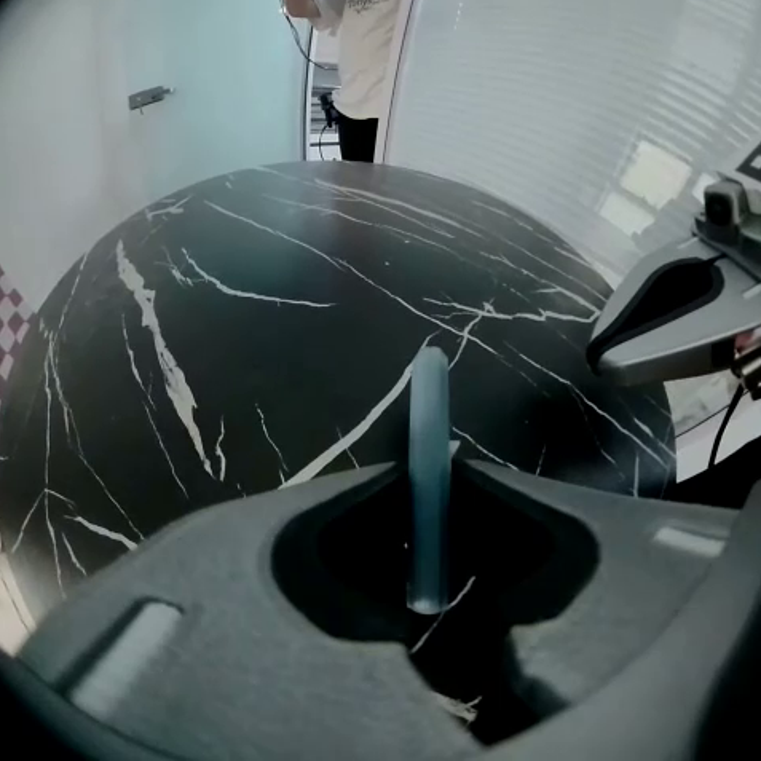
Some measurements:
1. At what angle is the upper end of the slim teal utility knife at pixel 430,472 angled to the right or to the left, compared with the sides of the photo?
Right by 1°
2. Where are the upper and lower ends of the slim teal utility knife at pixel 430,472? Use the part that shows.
431,346 and 428,614
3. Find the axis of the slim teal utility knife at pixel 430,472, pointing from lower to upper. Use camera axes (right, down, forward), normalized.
[0.05, -0.99, 0.15]
